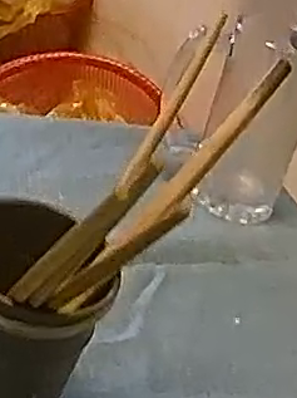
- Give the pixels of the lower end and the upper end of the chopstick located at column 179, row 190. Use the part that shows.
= column 62, row 315 and column 288, row 60
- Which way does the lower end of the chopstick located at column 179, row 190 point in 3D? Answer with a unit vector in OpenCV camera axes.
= (-0.68, 0.72, -0.10)
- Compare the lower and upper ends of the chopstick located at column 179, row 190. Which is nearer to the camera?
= the lower end
